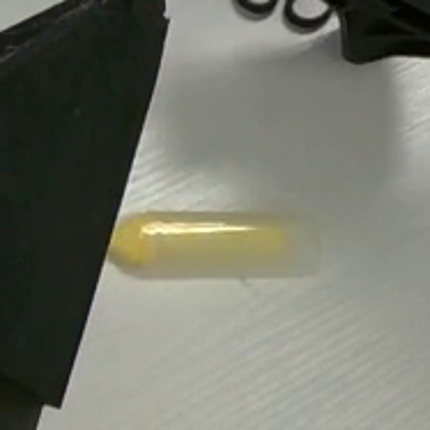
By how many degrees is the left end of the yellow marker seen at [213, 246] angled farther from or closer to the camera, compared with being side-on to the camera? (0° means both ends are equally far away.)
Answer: 7° closer.
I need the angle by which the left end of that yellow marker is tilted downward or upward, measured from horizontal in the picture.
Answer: 0°.
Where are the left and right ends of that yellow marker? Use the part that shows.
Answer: [109, 246] and [312, 246]
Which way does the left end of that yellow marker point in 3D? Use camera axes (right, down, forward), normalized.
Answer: (-0.99, -0.05, -0.12)
